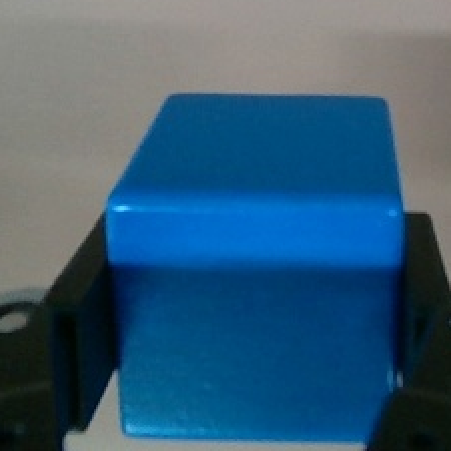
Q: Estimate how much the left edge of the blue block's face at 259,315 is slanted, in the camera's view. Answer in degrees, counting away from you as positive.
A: 4
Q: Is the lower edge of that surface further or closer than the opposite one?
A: further
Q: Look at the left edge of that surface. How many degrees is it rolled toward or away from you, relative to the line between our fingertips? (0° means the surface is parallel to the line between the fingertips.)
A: 0°
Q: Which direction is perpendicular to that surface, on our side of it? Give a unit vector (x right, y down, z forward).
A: [-0.11, 0.40, -0.91]
